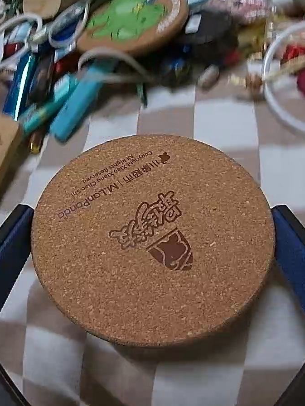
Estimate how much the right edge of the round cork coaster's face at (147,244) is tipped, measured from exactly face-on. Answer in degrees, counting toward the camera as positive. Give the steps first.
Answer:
Normal (right, down, forward): [-0.06, -0.51, -0.86]
Result: 5
